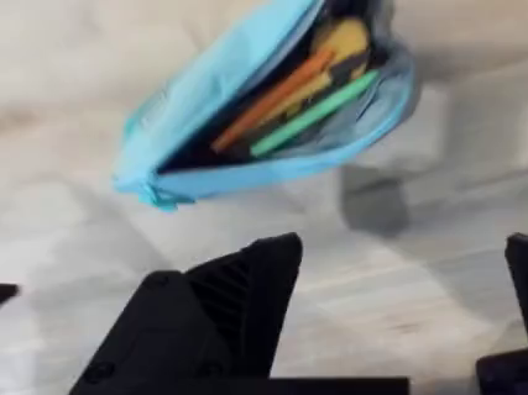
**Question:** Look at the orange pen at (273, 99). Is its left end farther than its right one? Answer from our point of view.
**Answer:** yes

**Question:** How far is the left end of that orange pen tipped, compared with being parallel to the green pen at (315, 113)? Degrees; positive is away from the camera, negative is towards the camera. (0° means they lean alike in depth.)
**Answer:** 3

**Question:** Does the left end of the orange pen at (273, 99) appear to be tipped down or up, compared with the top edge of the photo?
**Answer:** down

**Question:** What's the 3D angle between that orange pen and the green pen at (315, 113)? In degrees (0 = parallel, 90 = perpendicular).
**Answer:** 7°

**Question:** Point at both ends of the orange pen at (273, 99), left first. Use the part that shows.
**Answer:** (213, 149) and (333, 49)

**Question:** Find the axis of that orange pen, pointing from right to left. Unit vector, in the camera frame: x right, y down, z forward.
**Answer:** x=-0.72, y=0.60, z=0.34

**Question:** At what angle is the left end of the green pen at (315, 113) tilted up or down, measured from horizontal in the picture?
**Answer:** down by 32°

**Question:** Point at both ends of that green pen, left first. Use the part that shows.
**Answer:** (251, 154) and (379, 73)

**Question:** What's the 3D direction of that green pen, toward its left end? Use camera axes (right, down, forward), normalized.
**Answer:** x=-0.80, y=0.53, z=0.28

